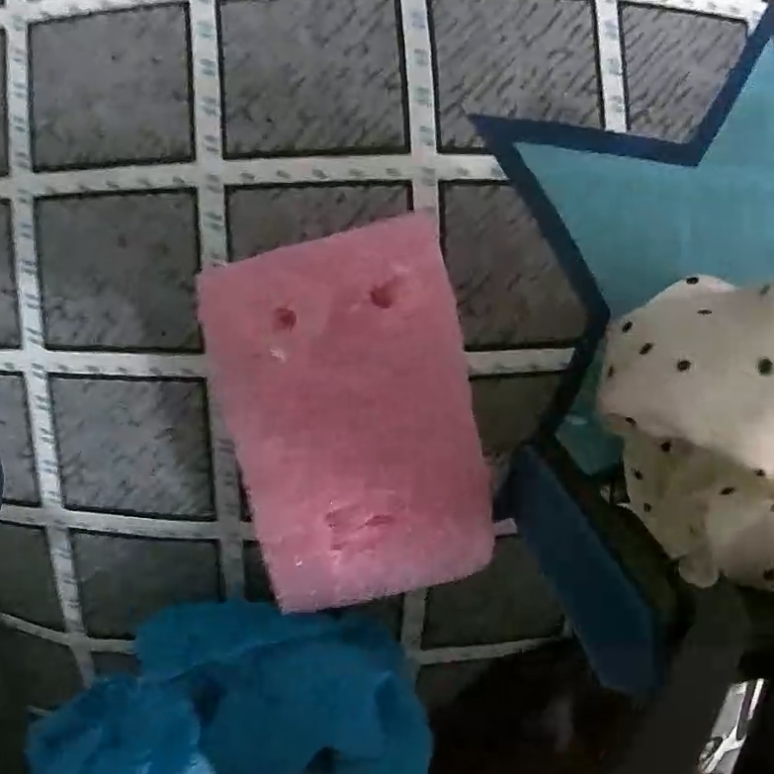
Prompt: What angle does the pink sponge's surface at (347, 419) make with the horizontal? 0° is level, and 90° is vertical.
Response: 2 degrees.

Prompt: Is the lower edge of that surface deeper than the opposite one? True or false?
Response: True.

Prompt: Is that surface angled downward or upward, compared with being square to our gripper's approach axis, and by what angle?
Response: Upward by 11 degrees.

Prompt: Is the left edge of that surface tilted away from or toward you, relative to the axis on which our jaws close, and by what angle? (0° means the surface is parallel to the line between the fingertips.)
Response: Away from me by 7 degrees.

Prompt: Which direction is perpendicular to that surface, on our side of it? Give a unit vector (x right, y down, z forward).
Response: [0.10, 0.27, -0.96]

